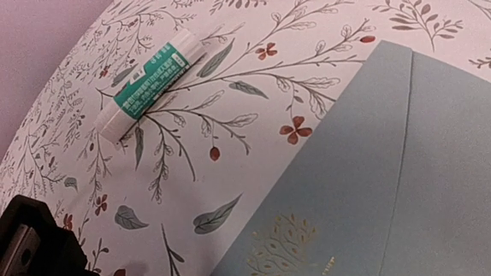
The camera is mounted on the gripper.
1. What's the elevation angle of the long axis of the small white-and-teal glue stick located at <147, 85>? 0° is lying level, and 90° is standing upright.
1 degree
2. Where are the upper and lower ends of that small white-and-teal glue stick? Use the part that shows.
<196, 37> and <103, 137>
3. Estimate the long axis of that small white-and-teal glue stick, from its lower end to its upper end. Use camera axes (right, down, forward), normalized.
[0.71, -0.70, 0.01]
